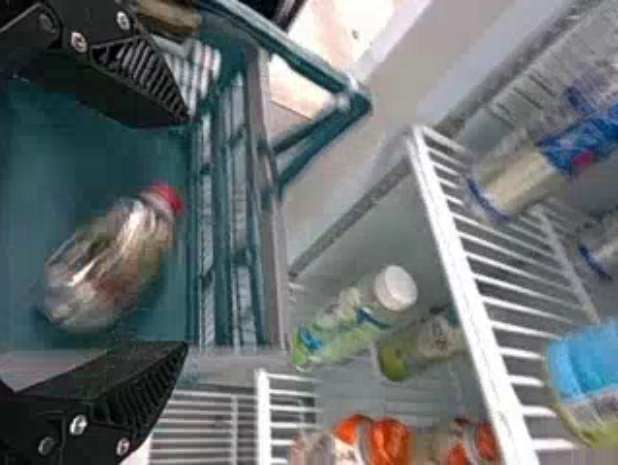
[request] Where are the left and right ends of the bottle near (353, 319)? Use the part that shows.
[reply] (292, 361) and (412, 278)
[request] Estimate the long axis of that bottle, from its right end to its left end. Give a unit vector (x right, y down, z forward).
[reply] (-0.58, 0.55, 0.60)
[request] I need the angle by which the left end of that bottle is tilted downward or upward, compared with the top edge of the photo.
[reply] down by 34 degrees
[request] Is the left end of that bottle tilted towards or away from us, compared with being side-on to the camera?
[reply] away
